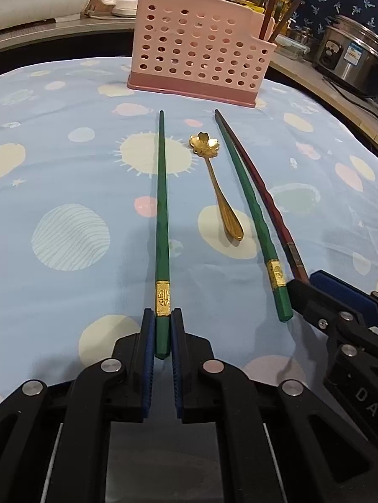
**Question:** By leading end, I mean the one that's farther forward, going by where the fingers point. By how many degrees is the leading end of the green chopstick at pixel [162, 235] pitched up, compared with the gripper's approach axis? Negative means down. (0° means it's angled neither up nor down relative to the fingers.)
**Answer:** 40

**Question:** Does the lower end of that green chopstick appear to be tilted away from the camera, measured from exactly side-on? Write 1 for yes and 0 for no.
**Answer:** 0

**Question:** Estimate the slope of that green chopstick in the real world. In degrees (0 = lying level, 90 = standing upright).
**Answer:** 1 degree.

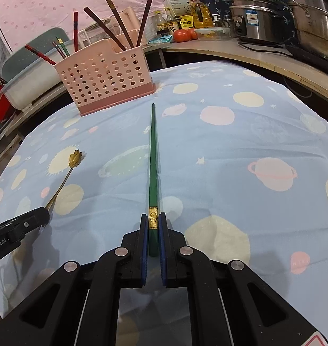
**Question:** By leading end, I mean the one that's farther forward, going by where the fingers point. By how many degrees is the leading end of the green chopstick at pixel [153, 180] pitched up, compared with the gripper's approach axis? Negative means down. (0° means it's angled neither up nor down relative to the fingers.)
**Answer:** 33

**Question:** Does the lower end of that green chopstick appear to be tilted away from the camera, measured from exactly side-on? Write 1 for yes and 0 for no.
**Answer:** 0

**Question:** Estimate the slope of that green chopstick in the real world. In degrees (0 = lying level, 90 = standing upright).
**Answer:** 2 degrees.

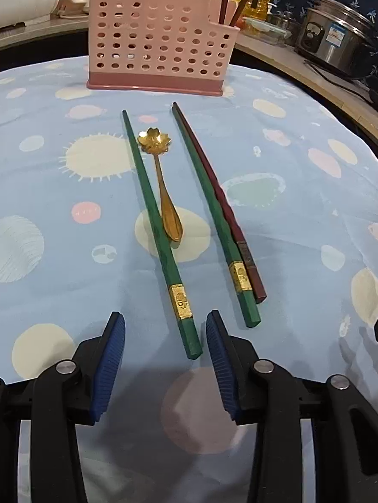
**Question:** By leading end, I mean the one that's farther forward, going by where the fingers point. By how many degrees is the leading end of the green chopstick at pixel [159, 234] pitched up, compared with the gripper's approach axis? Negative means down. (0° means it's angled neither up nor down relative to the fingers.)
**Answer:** 41

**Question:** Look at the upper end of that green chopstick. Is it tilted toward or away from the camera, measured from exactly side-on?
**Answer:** Away.

